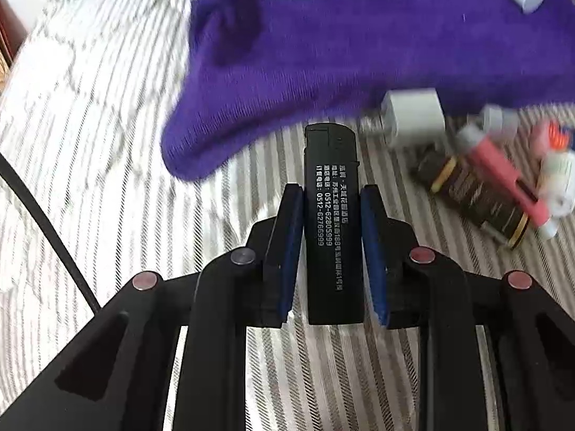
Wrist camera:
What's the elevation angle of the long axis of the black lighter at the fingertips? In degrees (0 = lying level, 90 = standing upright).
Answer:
4°
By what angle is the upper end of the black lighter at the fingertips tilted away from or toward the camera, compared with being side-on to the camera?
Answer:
10° away from the camera
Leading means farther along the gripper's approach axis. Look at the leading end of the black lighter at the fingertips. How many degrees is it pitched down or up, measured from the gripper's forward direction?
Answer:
45° up
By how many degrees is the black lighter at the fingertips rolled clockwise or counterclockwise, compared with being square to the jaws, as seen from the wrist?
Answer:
4° counterclockwise
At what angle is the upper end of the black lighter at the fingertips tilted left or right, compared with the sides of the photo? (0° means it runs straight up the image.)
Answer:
3° left
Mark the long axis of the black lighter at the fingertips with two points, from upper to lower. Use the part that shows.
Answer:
(327, 122) and (339, 325)
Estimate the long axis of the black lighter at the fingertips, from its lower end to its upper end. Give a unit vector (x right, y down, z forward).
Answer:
x=-0.01, y=-0.98, z=0.19
